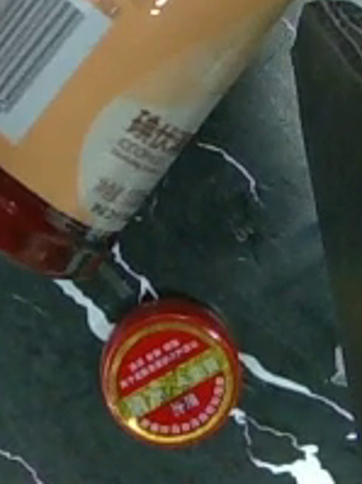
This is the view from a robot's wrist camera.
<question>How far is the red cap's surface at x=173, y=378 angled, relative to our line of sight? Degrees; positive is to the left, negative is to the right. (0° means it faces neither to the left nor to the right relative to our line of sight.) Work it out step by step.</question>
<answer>Normal (right, down, forward): (0.06, 0.32, -0.95)
Result: -3</answer>
